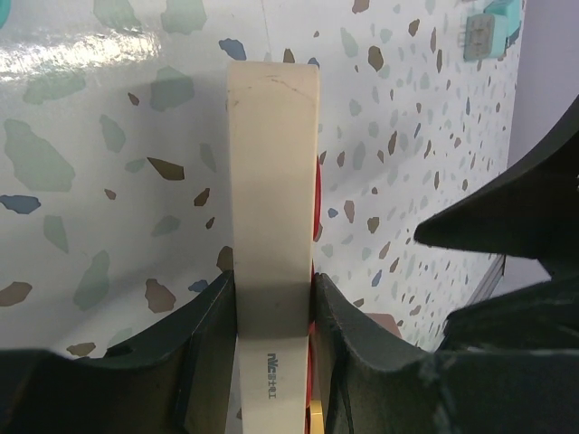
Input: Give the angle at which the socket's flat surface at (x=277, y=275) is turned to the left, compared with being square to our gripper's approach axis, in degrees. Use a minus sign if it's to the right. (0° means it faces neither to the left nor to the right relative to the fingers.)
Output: -5
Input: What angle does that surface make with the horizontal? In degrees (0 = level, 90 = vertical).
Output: 42 degrees
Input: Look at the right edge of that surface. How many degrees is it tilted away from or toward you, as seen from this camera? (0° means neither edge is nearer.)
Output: 3 degrees away from me
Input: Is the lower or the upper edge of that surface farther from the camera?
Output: the lower edge
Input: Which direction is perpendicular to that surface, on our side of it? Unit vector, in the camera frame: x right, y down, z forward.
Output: (0.08, 0.35, -0.93)
